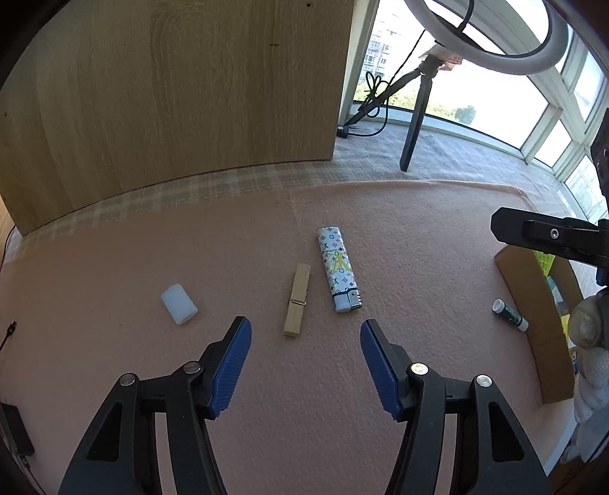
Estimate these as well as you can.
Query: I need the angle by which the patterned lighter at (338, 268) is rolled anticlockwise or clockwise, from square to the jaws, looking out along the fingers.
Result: 15° anticlockwise.
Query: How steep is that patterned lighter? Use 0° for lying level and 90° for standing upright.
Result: 0°.
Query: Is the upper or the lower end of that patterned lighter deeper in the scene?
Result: Upper.
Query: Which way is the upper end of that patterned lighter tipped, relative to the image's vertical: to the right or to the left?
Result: Left.
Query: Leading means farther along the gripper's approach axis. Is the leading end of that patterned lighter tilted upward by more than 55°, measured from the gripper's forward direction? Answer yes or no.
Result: No.
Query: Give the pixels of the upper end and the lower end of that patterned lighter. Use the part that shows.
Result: (326, 226) and (349, 311)
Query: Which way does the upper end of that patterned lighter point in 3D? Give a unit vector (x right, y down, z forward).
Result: x=-0.18, y=-0.83, z=0.52
